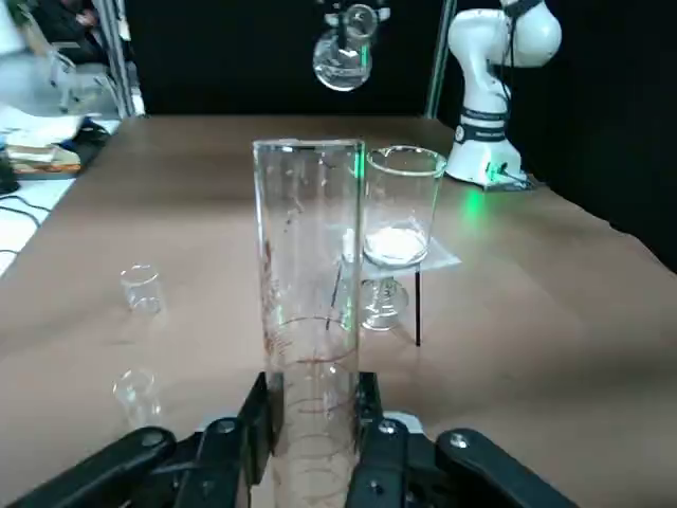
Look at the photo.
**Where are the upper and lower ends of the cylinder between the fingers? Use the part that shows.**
column 309, row 139 and column 311, row 507

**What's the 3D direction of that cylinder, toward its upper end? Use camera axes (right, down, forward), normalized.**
(0.01, -0.97, -0.25)

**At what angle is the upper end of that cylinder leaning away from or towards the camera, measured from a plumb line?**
18 deg away

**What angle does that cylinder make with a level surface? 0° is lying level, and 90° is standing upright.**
72 deg

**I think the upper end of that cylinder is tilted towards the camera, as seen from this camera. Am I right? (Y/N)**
Y

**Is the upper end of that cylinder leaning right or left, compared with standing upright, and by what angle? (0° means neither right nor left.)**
2 deg left

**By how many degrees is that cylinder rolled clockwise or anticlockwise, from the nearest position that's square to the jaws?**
1 deg clockwise

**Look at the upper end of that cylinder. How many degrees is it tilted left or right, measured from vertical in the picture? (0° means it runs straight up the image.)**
0 deg

